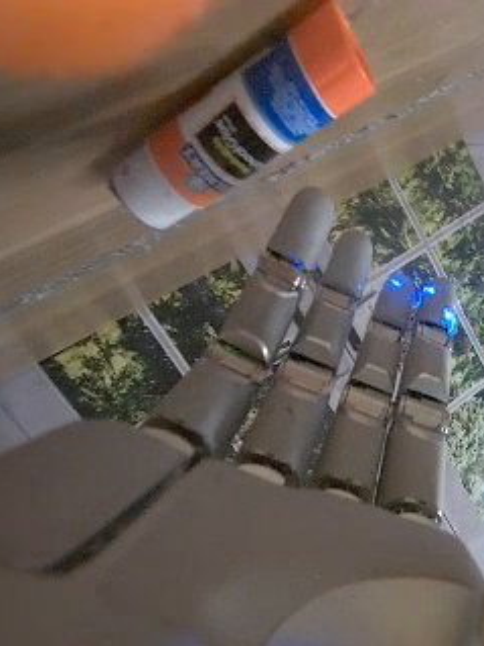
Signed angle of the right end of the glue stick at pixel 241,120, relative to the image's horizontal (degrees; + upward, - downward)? 34
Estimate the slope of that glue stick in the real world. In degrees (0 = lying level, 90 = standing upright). 2°
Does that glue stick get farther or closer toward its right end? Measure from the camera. closer
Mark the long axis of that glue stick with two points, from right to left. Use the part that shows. 357,41 and 122,202
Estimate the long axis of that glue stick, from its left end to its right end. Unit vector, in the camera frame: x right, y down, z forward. [0.73, -0.39, -0.56]
